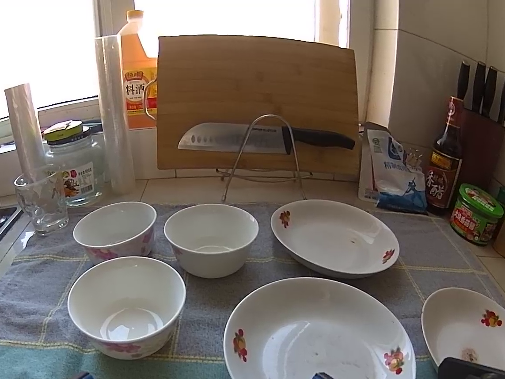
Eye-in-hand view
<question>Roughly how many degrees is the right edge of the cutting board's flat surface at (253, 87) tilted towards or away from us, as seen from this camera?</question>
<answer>8° away</answer>
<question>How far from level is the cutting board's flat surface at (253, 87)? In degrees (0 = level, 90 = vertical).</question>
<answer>67°</answer>
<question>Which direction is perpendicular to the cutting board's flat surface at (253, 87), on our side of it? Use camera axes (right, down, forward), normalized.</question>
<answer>(0.13, 0.02, -0.99)</answer>
